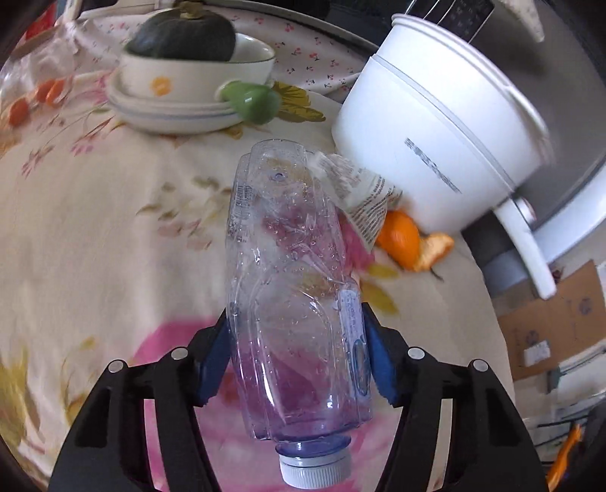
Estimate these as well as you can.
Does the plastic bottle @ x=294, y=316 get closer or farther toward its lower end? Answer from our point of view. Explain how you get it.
Ends: lower x=323, y=487; upper x=270, y=140
Axis, upper to lower (right, down, forward): [0.16, 0.89, -0.43]
Result: Closer.
